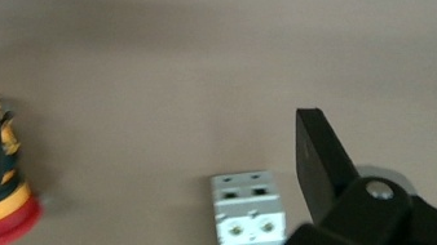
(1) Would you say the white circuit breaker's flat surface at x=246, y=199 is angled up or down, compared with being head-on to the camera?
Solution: Up.
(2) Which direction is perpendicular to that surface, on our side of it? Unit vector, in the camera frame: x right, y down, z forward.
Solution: [-0.08, -0.90, -0.43]
